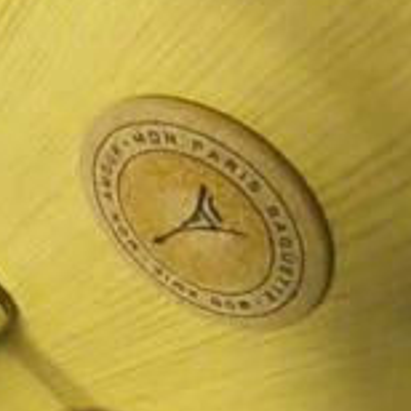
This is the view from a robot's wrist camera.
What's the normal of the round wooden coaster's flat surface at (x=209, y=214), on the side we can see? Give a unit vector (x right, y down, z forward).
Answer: x=-0.53, y=0.56, z=-0.63
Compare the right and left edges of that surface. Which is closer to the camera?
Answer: The right edge.
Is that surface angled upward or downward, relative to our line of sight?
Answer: Downward.
